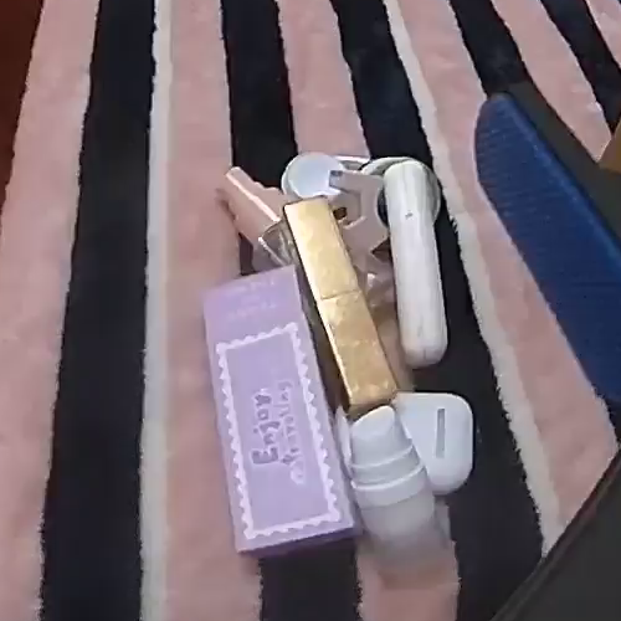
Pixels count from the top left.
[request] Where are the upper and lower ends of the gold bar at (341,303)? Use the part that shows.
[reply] (301,198) and (379,408)
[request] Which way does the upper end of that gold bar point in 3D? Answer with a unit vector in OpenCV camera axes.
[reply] x=-0.31, y=-0.90, z=0.31
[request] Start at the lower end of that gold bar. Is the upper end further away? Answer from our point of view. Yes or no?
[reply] yes
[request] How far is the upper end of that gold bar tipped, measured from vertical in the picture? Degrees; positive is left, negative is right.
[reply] 20
